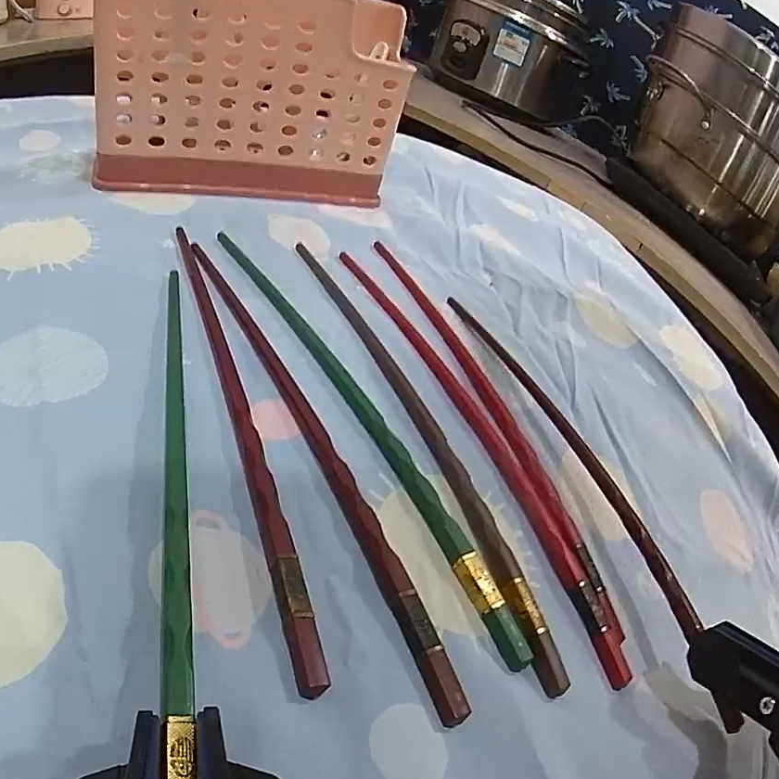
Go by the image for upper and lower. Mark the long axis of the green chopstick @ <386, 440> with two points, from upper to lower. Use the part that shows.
<218, 233> and <523, 668>

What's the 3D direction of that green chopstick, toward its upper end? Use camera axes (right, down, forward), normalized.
(-0.52, -0.67, 0.52)

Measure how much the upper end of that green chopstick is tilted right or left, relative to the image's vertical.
left by 35 deg

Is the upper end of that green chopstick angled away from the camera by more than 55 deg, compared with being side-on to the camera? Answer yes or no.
no

